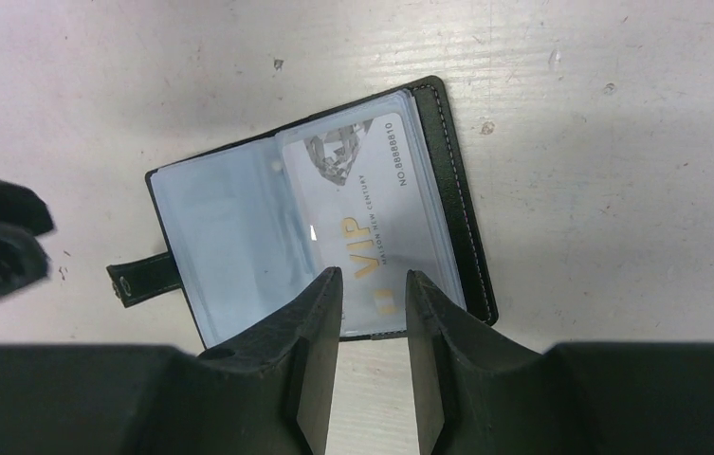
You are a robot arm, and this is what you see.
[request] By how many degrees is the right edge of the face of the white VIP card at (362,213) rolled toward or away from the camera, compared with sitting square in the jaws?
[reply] Toward the camera by 15 deg
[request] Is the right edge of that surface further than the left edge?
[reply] No
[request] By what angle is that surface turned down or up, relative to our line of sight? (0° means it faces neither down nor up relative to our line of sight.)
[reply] Down by 12 deg
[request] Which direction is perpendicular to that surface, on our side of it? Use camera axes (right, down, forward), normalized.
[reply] [-0.31, 0.23, -0.92]
